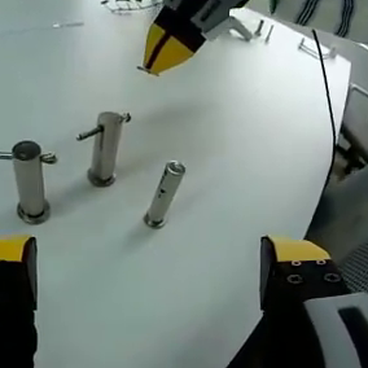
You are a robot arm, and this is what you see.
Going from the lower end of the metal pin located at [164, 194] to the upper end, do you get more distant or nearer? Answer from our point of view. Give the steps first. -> Ends: upper [178, 161]; lower [150, 226]
Axis, lower to upper (right, down, forward): x=0.30, y=-0.65, z=-0.69
Result: nearer
